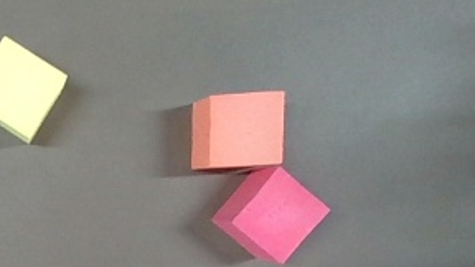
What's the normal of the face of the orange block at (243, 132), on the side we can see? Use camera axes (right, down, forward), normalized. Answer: (0.30, -0.07, -0.95)
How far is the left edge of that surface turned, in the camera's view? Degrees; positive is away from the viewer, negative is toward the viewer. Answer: -18
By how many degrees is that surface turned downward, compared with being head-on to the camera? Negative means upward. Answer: -4
